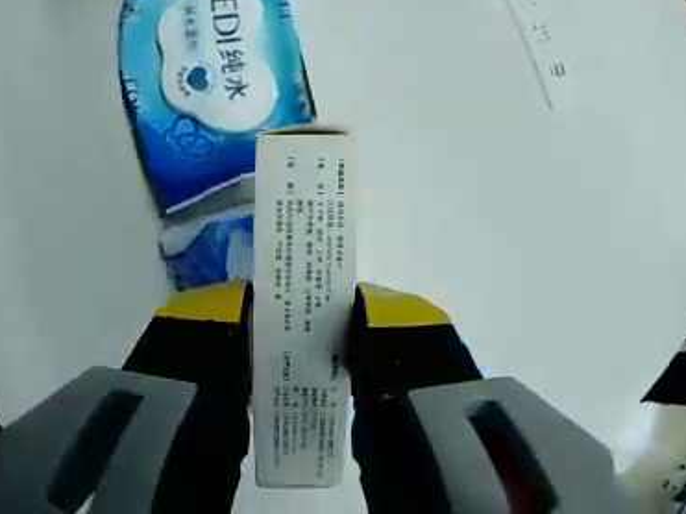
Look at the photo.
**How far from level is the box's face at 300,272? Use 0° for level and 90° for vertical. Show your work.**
Normal (right, down, forward): x=0.13, y=0.14, z=-0.98
Up: x=0.28, y=0.10, z=-0.95
Result: 9 deg

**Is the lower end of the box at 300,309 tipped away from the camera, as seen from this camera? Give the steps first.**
Ends: lower 295,487; upper 305,126
Axis, upper to lower (right, down, forward): x=-0.02, y=0.99, z=0.15
Result: yes

